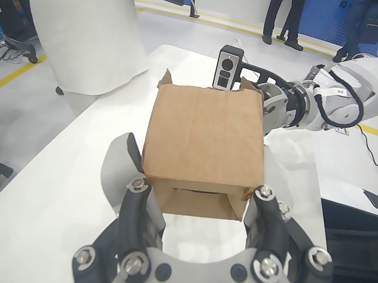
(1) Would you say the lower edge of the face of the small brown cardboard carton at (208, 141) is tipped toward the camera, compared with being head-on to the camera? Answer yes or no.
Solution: yes
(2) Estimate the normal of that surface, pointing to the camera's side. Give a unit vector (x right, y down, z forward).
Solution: [-0.02, -0.51, -0.86]
